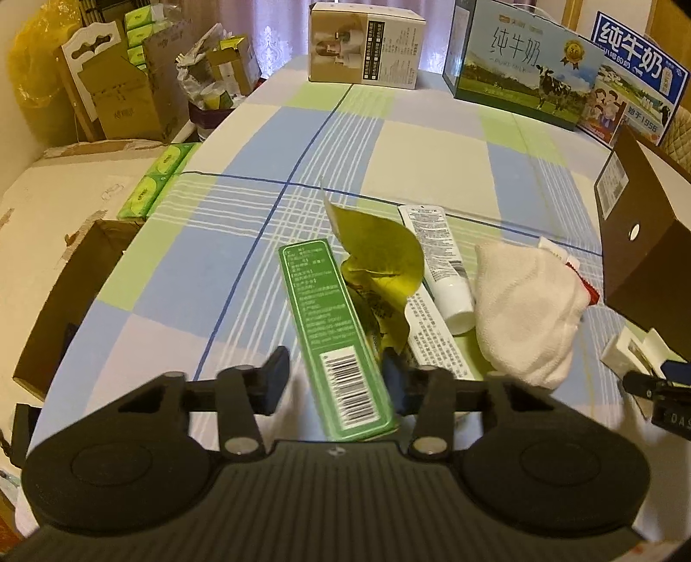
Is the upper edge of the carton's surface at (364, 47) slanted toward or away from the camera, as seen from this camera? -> Toward the camera
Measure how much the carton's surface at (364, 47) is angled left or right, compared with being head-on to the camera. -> Right by 4°
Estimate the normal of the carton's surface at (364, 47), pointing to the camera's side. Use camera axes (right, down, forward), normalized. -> [0.01, 0.82, -0.57]
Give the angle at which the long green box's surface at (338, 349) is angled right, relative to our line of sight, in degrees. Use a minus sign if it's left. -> 0
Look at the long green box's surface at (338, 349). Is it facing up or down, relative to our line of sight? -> Up
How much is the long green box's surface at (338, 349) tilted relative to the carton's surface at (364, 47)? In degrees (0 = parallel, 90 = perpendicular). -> 89°
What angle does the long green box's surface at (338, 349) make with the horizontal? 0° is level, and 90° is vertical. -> 3°
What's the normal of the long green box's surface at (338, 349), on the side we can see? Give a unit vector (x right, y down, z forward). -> [0.02, -0.56, -0.83]
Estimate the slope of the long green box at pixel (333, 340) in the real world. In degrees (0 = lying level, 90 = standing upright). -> 0°
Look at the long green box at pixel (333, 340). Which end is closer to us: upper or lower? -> The lower end
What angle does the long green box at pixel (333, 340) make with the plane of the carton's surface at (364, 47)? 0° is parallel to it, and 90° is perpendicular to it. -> 73°
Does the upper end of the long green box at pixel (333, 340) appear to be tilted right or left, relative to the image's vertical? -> Left
